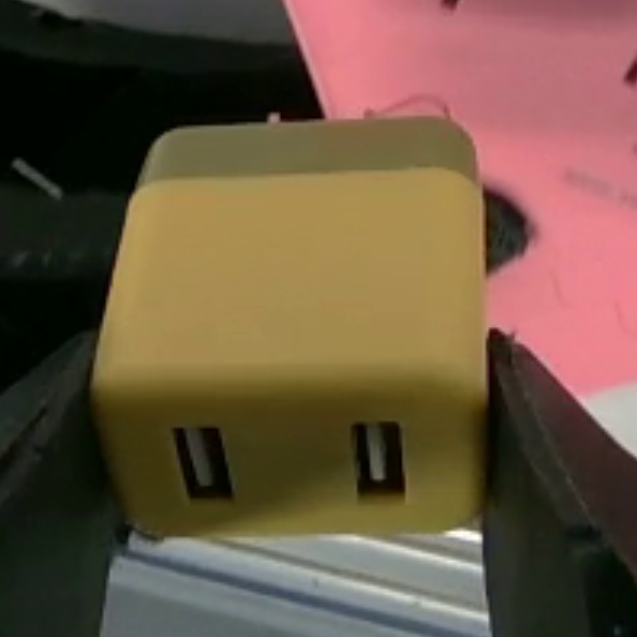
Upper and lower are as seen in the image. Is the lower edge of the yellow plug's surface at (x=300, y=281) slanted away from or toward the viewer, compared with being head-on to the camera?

toward

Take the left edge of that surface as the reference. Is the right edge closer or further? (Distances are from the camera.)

closer

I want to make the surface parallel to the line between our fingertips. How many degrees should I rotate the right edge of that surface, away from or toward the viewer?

turn it 5 degrees away from the viewer

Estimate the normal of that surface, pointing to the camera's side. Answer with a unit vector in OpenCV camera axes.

[-0.10, -0.62, -0.77]

